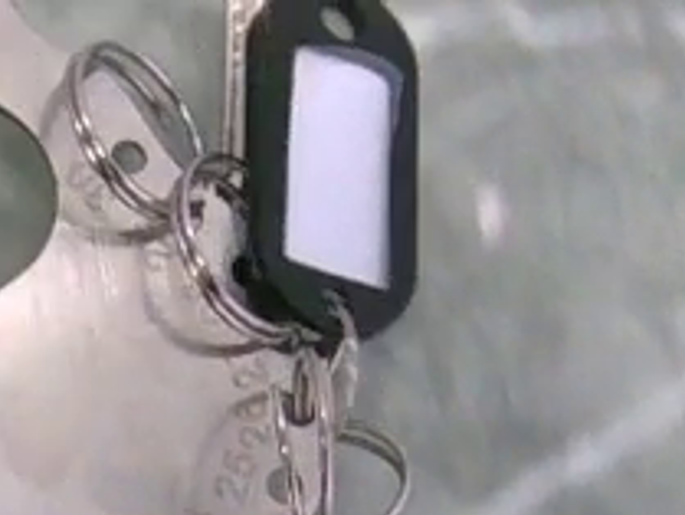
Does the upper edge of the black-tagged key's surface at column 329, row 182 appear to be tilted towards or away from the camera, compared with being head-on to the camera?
away from the camera

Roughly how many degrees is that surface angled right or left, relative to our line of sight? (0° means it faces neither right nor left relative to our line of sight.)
right by 38°

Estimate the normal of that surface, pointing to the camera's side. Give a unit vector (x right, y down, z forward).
x=0.59, y=-0.34, z=-0.73

